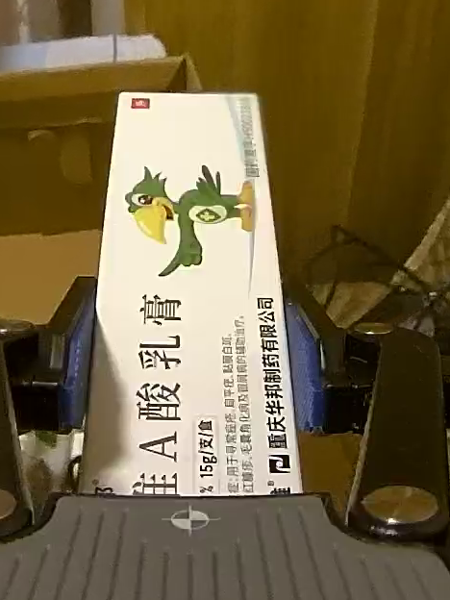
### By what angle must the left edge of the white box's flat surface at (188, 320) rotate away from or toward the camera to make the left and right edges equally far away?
0°

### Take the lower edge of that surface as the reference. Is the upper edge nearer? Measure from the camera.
no

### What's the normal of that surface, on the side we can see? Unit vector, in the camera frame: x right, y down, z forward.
(0.04, -0.51, -0.86)

